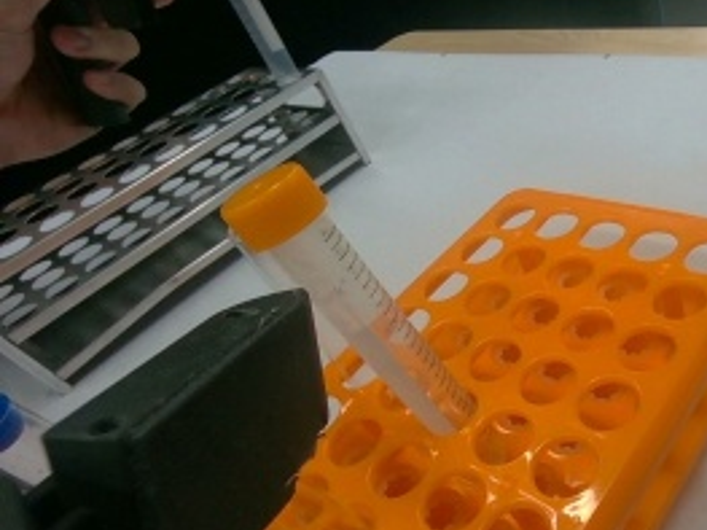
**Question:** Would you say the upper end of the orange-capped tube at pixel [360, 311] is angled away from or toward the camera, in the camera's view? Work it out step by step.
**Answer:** Ends: upper [250, 182]; lower [459, 426]
Axis, lower to upper (right, down, forward): (-0.56, -0.74, -0.37)
Result: Toward the camera

